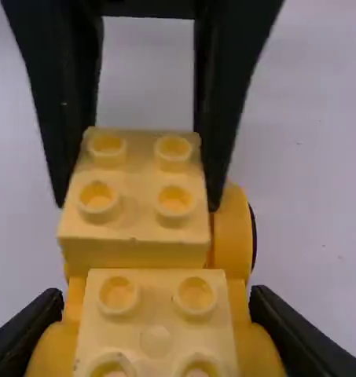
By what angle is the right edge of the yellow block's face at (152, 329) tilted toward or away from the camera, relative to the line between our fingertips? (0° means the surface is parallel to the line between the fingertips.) Away by 3 degrees
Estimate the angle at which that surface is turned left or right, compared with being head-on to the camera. Right by 1 degree
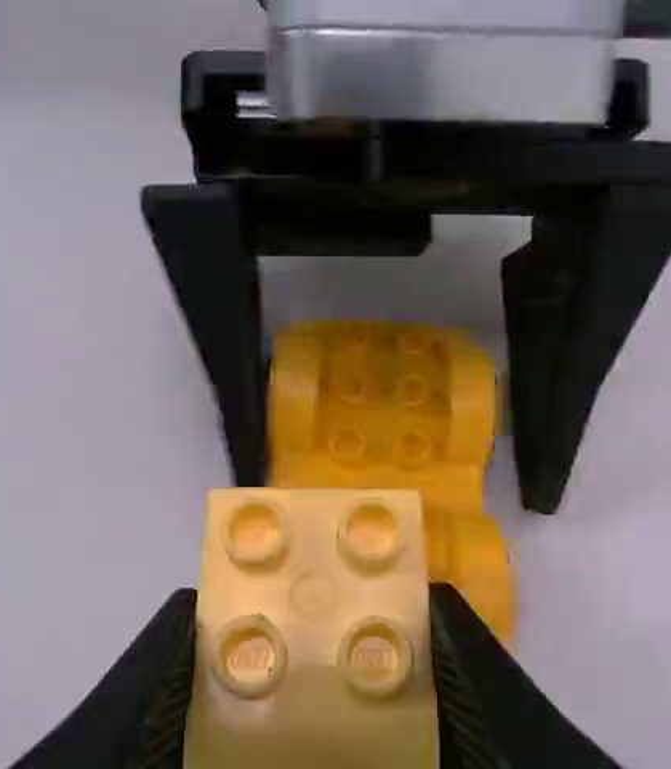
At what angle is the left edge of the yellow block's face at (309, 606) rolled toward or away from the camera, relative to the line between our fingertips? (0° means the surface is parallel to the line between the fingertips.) Toward by 2 degrees
